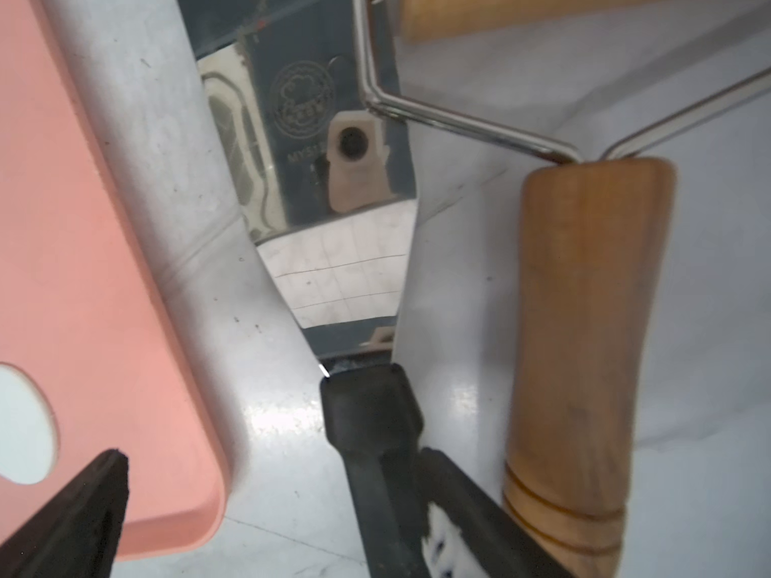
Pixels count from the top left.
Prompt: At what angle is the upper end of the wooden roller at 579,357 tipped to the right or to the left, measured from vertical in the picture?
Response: 5° to the right

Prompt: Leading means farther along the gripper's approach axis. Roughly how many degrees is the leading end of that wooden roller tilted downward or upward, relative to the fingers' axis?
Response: 73° upward

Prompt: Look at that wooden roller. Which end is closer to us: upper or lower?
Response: The upper end

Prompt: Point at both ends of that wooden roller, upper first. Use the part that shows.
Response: 598,162 and 559,567

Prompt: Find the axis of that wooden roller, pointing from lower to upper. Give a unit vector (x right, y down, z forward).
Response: (0.01, -0.98, -0.20)

